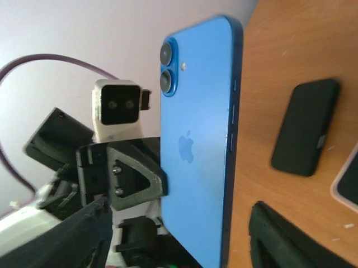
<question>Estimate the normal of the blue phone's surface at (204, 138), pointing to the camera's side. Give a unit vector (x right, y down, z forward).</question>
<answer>x=-0.82, y=0.10, z=-0.56</answer>
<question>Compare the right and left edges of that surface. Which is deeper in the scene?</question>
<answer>Left</answer>
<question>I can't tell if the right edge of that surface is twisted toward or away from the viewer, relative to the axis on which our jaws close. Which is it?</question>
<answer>Toward</answer>
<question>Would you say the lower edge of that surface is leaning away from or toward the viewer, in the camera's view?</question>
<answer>Away</answer>
